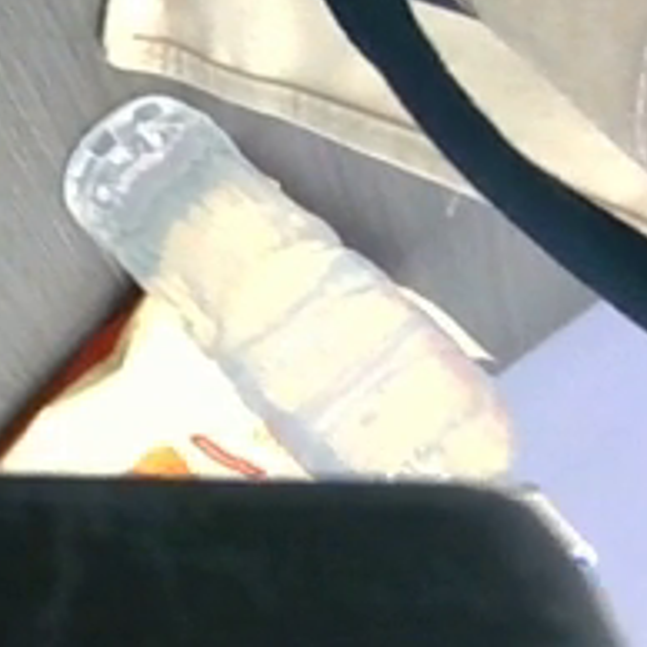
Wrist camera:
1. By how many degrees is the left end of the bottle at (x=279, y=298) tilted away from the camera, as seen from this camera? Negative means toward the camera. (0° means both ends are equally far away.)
27
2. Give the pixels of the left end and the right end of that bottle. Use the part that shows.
(x=98, y=124) and (x=484, y=496)
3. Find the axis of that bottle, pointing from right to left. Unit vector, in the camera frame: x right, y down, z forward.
(-0.63, -0.65, 0.42)
